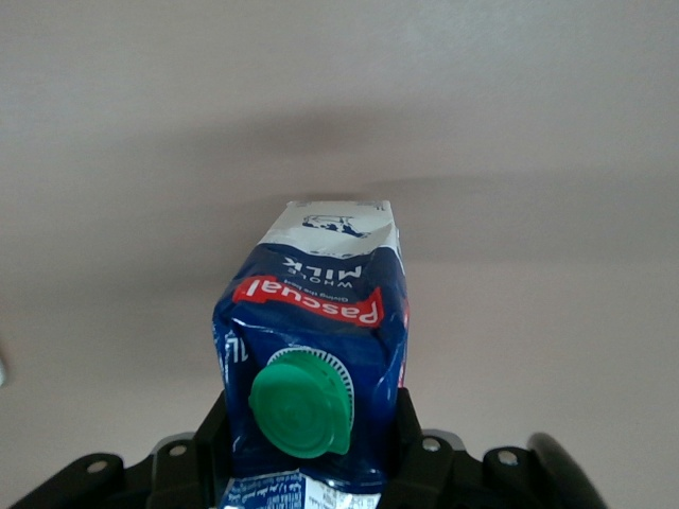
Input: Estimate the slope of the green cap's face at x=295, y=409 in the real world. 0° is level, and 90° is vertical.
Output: 13°
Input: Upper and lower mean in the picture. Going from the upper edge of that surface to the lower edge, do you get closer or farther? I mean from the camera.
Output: farther
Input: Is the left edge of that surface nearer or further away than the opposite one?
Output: further away
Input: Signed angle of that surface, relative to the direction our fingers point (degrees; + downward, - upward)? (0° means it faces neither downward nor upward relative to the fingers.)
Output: 6
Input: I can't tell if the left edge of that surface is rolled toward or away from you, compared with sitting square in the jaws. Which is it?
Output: away
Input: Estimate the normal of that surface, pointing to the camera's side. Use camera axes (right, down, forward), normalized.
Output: (-0.24, 0.21, -0.95)
